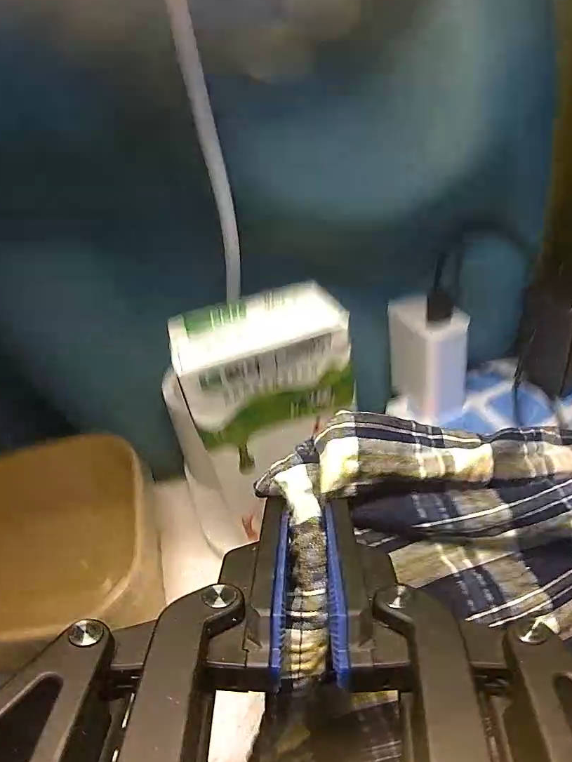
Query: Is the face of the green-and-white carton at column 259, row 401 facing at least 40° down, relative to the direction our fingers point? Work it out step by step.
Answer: Normal (right, down, forward): x=0.25, y=0.47, z=-0.84
Fingers: x=0.03, y=-0.22, z=0.98
Result: nope
